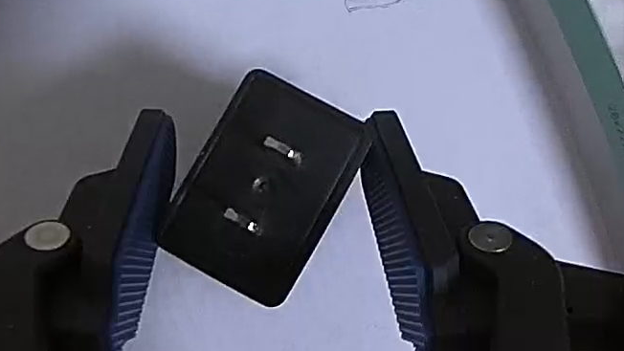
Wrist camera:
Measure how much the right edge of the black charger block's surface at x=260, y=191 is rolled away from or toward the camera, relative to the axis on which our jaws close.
3 degrees toward
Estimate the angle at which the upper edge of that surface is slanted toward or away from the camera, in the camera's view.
3 degrees toward
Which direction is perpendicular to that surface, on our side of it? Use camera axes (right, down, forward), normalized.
[0.04, 0.03, -1.00]
